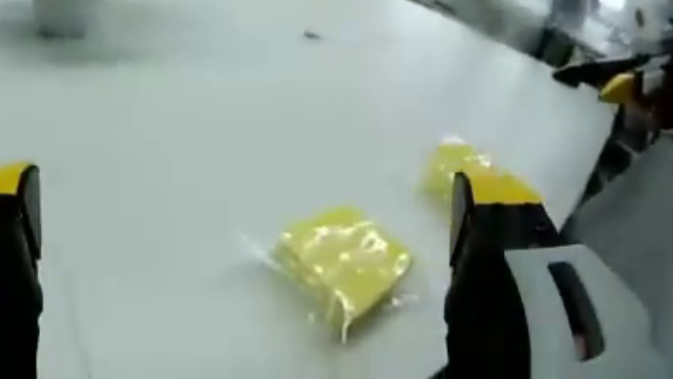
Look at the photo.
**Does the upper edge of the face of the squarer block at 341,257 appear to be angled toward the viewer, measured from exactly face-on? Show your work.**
Normal (right, down, forward): [0.29, -0.69, -0.66]
Result: No.

